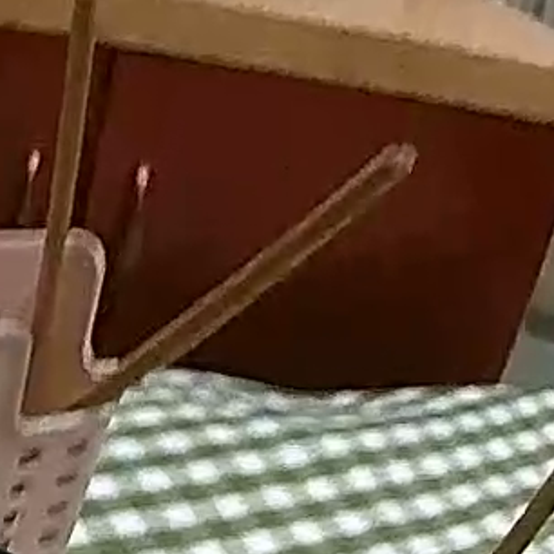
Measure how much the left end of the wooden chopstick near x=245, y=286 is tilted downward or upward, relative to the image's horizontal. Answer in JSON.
{"direction": "down", "degrees": 38}
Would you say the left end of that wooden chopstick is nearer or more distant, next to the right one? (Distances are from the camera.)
more distant
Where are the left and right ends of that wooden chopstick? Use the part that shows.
x=68, y=415 and x=414, y=148
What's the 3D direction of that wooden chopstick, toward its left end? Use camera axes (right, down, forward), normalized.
x=-0.70, y=0.52, z=0.50
